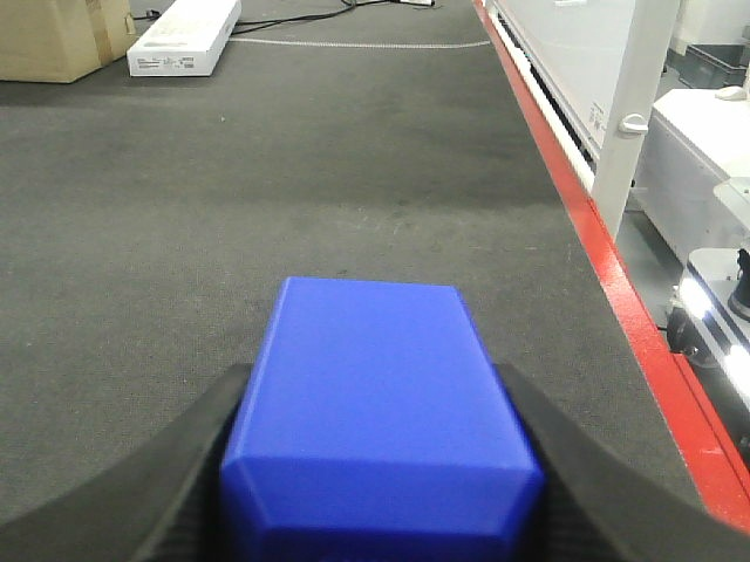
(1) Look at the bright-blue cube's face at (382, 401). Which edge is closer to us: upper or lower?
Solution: The lower edge
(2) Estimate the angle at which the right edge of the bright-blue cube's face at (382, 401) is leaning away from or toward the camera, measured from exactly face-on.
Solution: Away from the camera by 9 deg
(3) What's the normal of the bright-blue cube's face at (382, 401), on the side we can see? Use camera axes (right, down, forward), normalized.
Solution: (0.09, -0.89, -0.44)
